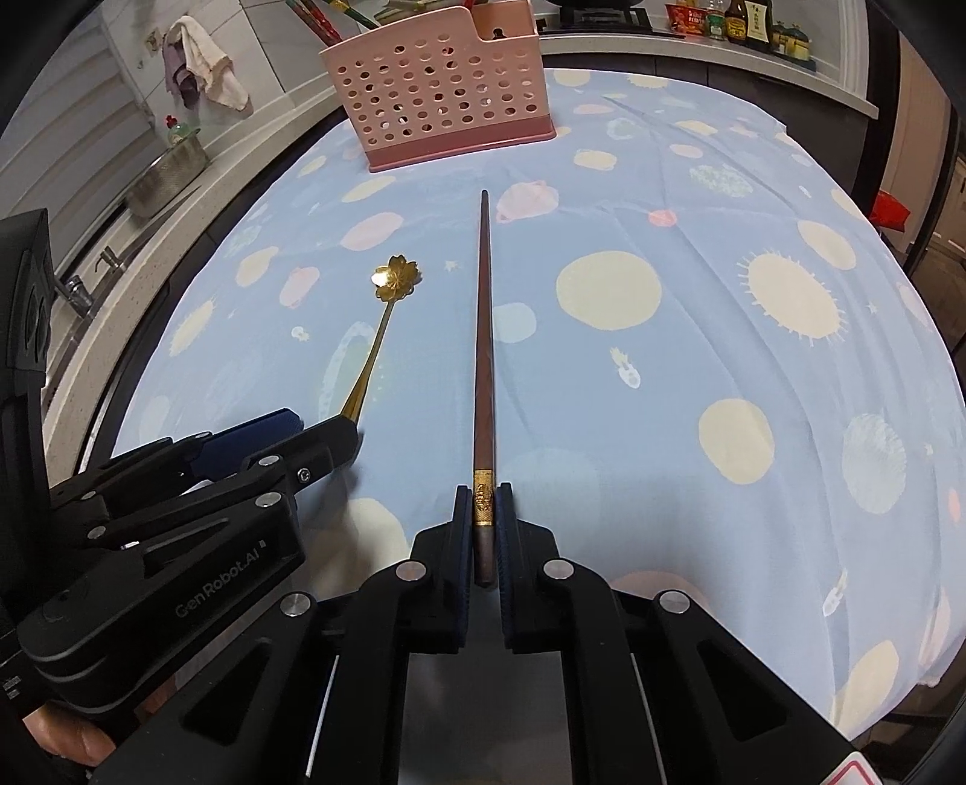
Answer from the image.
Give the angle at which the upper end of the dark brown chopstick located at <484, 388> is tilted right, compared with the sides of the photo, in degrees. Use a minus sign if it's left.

0

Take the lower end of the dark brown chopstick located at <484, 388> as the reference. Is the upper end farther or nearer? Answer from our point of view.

Farther.

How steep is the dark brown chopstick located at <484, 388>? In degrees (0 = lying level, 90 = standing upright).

3°.

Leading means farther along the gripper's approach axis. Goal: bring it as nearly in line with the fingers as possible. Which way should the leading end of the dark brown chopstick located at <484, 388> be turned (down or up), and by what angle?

Turn it down by 43°.

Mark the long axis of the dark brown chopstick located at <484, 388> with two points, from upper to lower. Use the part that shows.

<485, 190> and <484, 587>

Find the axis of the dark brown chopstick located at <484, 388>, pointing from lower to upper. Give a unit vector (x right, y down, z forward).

x=0.00, y=-0.83, z=0.56

